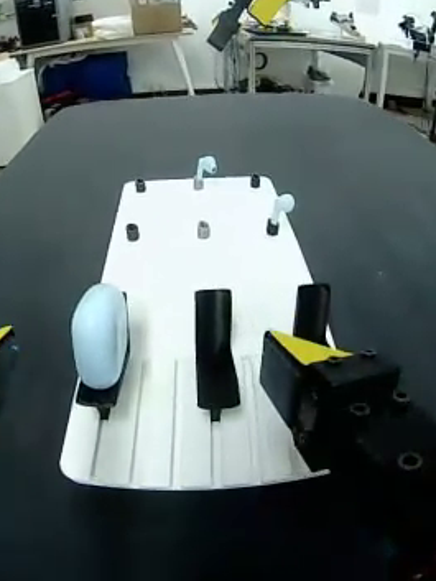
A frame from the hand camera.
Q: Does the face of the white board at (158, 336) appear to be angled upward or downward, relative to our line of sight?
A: upward
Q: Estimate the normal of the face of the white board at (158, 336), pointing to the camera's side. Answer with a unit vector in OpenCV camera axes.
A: (0.04, -0.68, -0.73)
